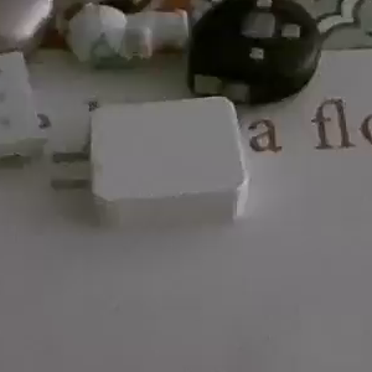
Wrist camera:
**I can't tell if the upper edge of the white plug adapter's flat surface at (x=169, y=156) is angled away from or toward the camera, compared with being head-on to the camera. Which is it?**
Away.

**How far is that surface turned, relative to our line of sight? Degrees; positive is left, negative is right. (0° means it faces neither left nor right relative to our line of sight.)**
0

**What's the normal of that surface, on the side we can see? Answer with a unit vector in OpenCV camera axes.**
[0.02, -0.52, -0.86]

